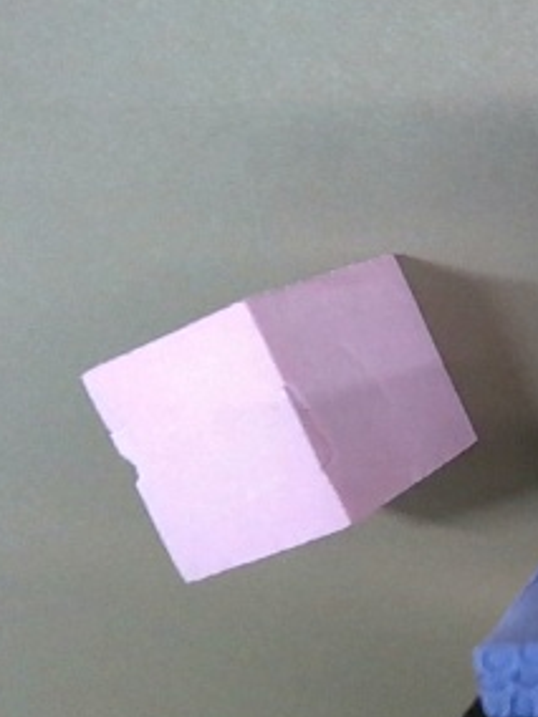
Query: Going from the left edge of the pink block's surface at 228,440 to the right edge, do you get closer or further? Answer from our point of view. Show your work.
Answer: Normal (right, down, forward): [-0.66, 0.27, -0.70]
Result: Closer.
